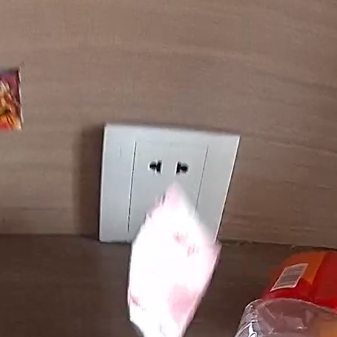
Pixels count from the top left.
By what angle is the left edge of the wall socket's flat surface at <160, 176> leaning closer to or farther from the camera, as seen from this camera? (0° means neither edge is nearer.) Closer by 5 degrees
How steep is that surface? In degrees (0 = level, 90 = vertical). 89 degrees
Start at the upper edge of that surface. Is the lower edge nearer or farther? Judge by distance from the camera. Farther
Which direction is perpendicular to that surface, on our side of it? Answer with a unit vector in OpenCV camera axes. (0.09, 0.37, -0.92)
